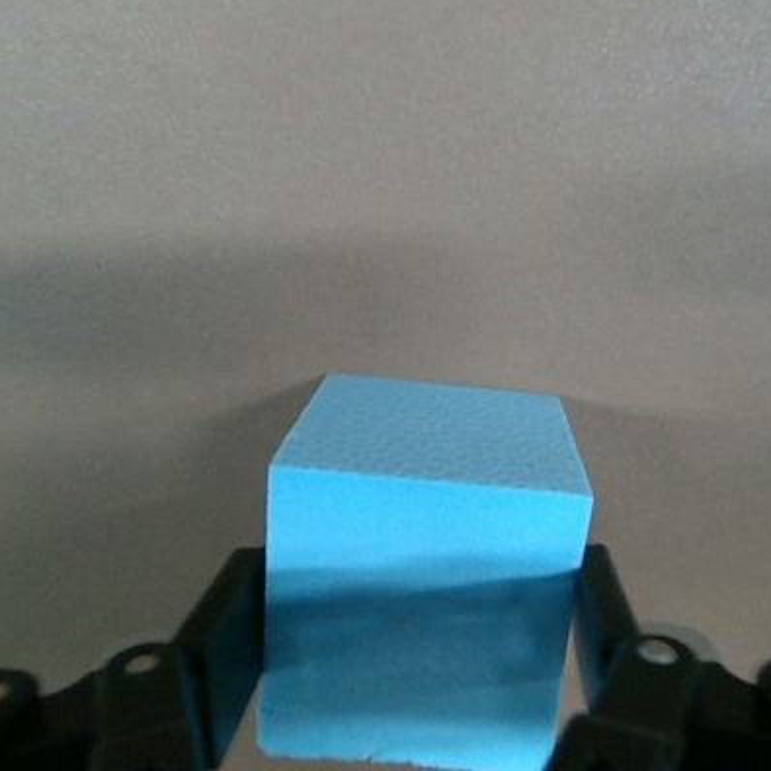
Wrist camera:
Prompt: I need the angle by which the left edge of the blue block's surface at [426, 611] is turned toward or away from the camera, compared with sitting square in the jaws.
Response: 1° toward

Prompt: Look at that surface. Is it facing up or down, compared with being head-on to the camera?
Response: Down

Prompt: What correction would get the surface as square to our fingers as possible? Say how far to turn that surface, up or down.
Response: Turn it 3° up

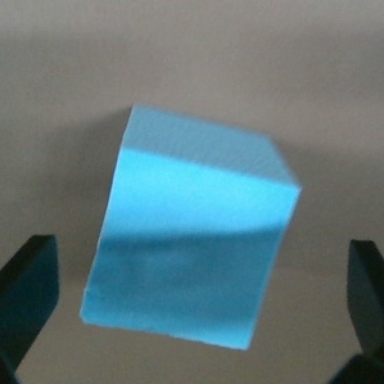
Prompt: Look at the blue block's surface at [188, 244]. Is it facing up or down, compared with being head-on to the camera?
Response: Down

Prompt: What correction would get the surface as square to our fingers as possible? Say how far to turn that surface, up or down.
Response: Turn it 6° up

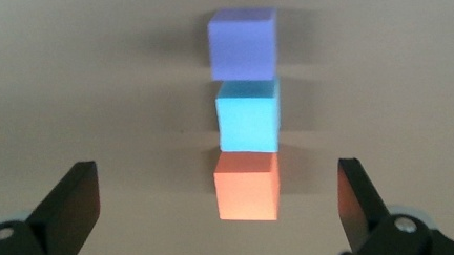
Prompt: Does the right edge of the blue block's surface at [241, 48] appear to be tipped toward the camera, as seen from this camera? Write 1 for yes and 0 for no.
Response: 1

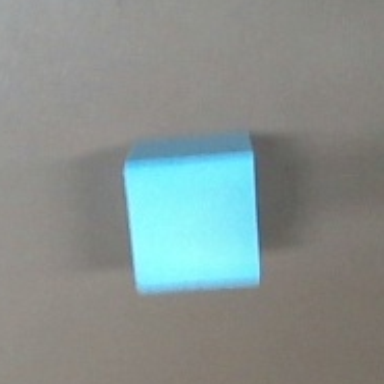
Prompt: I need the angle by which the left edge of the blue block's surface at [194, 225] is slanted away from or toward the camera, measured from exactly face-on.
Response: 0°

